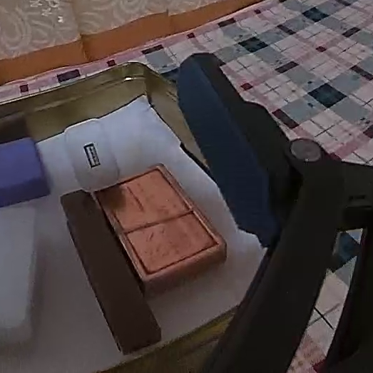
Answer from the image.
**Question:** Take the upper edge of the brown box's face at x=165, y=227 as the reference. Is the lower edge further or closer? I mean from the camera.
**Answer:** closer

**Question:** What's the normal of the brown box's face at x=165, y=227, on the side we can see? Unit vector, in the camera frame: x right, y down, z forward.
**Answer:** [-0.01, -0.72, -0.70]

